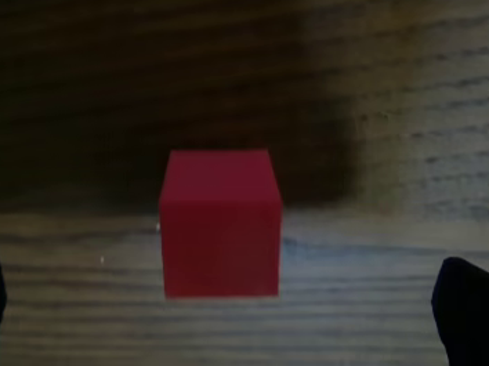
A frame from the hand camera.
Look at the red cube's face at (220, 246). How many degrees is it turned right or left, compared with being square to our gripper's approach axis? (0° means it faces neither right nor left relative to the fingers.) right by 4°
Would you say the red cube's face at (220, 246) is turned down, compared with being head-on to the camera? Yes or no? yes
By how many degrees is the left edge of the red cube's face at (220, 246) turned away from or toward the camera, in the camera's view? toward by 1°
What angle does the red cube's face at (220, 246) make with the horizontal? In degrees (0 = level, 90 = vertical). 5°
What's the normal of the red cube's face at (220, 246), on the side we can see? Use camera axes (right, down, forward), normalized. x=0.07, y=0.36, z=-0.93
